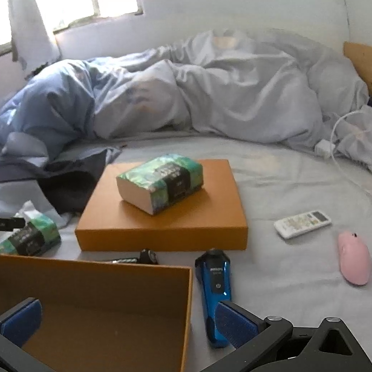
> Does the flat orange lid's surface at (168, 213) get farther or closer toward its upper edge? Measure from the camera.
farther
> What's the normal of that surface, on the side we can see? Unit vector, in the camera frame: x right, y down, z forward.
(-0.04, -0.85, -0.52)
